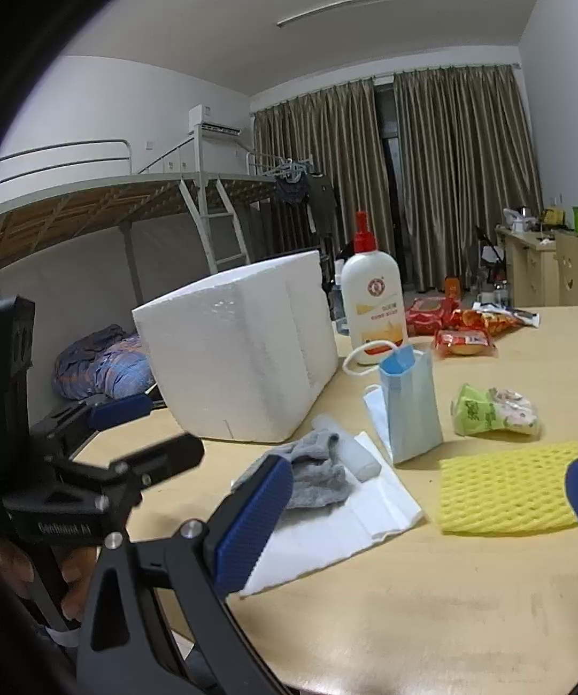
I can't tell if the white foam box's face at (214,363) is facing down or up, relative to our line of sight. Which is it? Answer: down
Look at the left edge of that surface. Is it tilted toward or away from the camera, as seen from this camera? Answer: away
